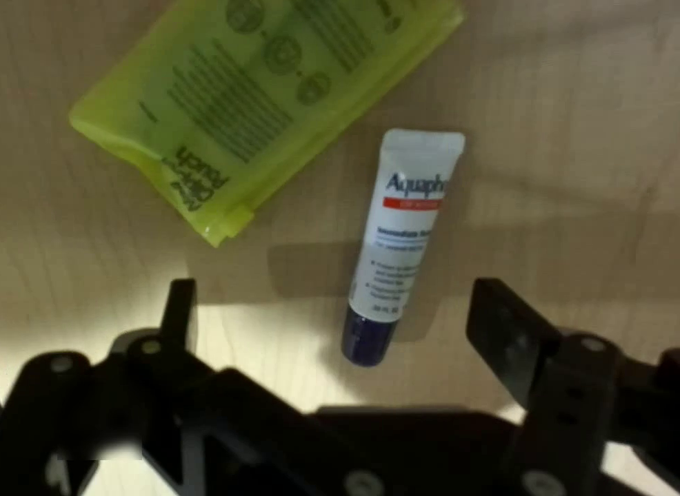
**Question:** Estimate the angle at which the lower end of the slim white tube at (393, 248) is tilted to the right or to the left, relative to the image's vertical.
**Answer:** To the left by 17 degrees.

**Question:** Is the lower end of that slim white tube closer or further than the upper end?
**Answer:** Further.

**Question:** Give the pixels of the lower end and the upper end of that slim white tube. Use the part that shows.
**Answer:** (358, 364) and (429, 127)

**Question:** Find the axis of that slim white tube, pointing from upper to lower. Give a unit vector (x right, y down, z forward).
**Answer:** (-0.22, 0.91, 0.36)

